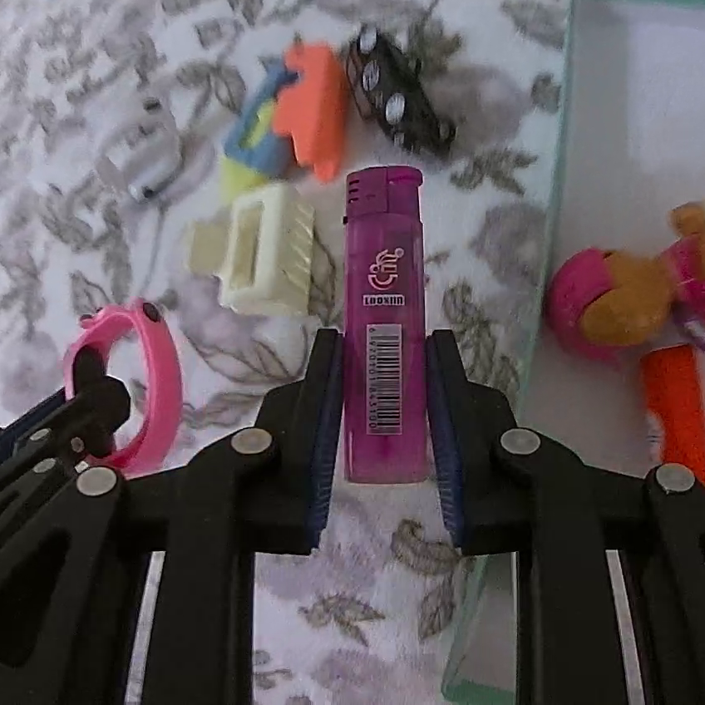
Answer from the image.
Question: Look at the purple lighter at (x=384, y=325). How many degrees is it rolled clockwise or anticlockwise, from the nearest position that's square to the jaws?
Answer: anticlockwise by 1°

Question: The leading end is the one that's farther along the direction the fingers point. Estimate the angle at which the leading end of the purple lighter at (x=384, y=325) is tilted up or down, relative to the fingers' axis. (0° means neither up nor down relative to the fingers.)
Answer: up by 52°

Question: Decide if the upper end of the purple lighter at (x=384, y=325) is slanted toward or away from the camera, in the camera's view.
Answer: away from the camera

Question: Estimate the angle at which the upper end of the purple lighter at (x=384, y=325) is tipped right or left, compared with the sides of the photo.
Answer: left by 1°

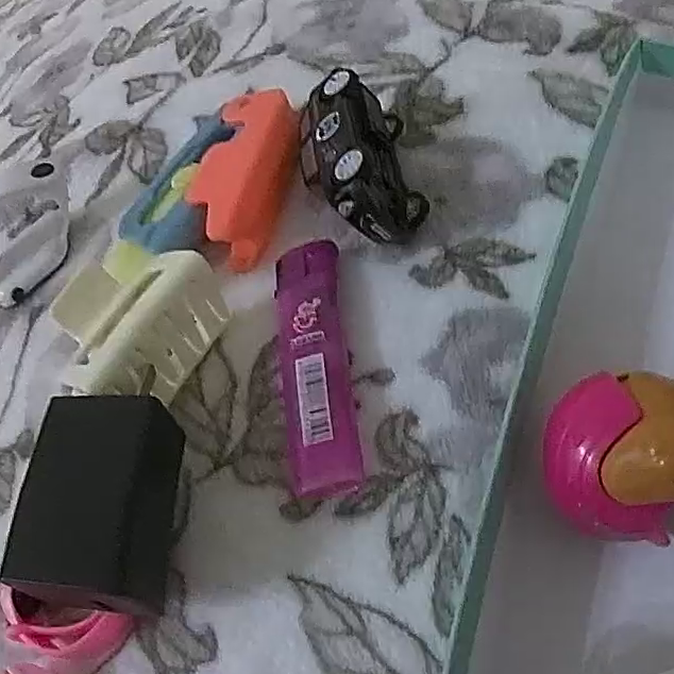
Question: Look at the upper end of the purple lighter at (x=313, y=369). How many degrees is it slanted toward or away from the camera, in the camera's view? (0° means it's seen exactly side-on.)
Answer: away from the camera by 32°

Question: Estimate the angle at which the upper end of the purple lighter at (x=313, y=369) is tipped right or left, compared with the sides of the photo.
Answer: left by 5°

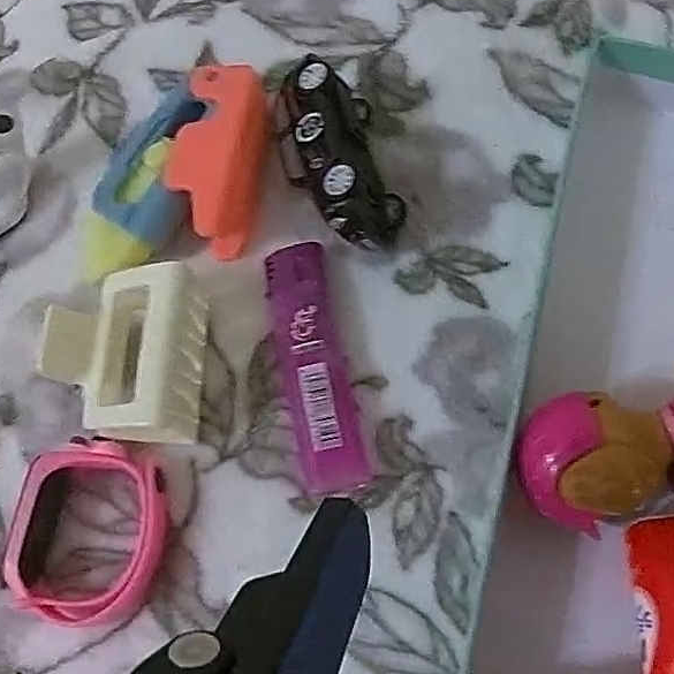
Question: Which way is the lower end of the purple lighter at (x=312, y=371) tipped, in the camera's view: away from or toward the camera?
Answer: toward the camera

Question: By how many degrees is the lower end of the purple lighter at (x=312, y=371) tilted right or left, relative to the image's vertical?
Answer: right by 12°

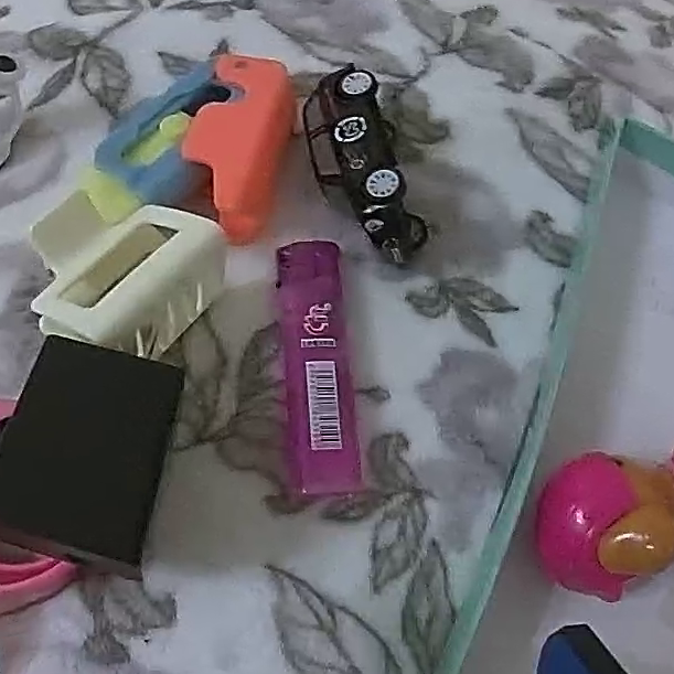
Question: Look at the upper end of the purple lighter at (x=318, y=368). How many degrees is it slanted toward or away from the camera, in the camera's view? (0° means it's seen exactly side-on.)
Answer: away from the camera by 23°

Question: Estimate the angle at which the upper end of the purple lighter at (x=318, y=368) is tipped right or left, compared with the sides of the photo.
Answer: left by 5°

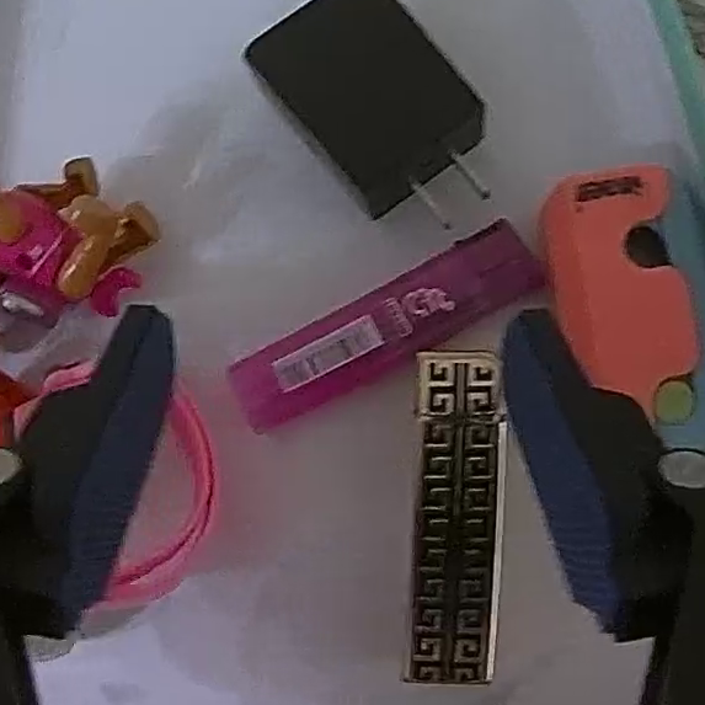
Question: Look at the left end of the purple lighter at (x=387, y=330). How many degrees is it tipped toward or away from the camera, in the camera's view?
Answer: away from the camera by 1°

